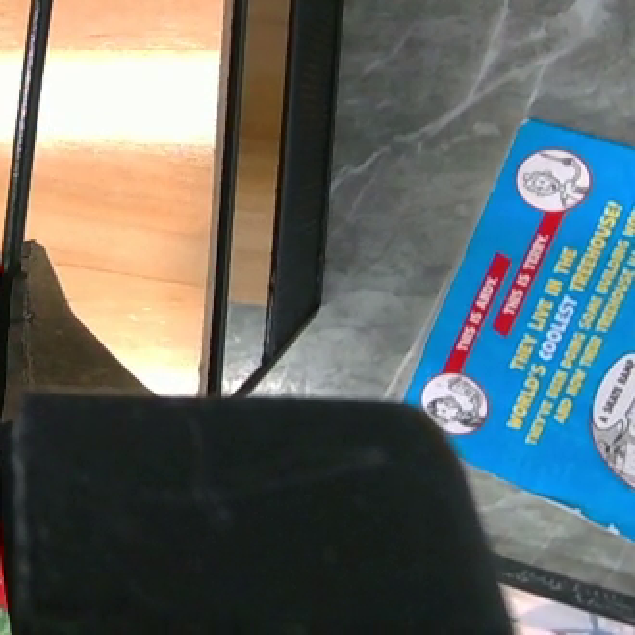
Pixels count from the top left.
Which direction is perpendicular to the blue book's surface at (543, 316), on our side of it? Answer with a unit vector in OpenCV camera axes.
(-0.17, 0.18, -0.97)
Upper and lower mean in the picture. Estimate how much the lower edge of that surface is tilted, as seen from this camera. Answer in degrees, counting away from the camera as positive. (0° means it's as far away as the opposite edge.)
10
